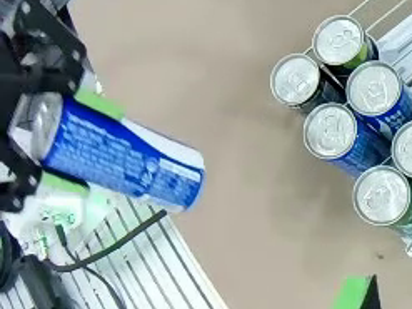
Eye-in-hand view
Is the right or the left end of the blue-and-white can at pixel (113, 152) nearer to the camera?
The left end.
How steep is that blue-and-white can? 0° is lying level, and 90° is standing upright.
62°.
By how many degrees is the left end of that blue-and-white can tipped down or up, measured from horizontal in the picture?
Up by 21°.
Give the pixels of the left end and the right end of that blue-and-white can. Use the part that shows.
(26, 116) and (202, 184)
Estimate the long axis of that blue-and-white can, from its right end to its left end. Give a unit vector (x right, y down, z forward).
[-0.82, -0.30, -0.49]
